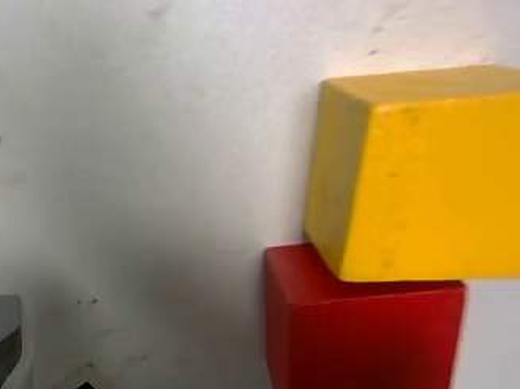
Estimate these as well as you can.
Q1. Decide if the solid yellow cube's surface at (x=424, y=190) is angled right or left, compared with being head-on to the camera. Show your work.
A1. Normal (right, down, forward): x=0.12, y=0.28, z=-0.95
Result: Right.

